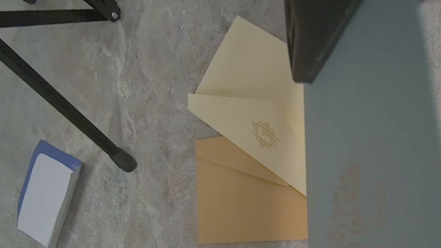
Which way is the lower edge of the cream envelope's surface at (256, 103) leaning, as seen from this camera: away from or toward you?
toward
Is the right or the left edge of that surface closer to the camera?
right
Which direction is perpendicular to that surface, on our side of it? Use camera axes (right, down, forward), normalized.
x=-0.53, y=-0.29, z=-0.79
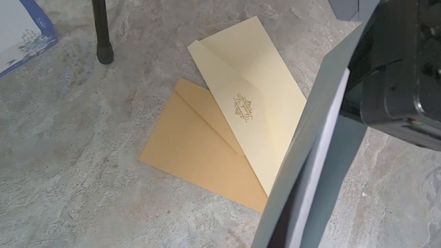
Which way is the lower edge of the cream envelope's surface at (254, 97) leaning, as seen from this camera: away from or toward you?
toward
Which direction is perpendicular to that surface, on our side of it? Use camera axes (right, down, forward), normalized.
x=-0.01, y=-0.21, z=-0.98
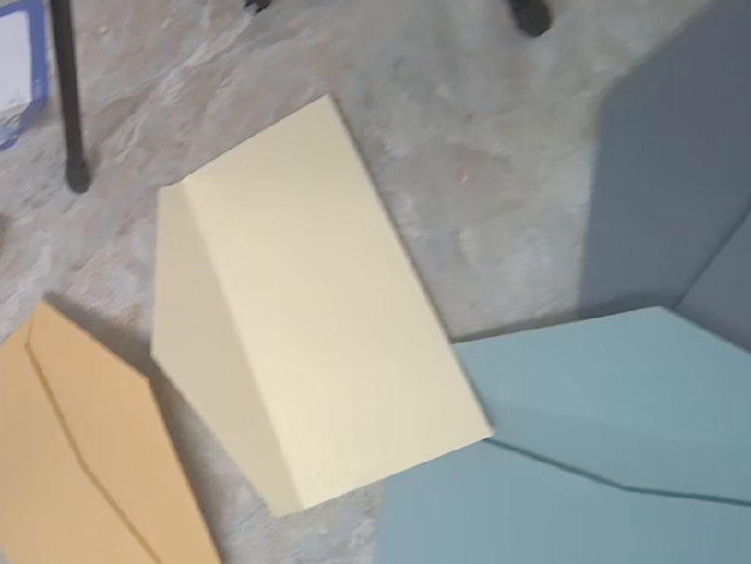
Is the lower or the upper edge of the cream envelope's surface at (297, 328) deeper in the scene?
upper
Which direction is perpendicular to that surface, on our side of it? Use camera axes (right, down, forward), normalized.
x=-0.08, y=-0.26, z=-0.96
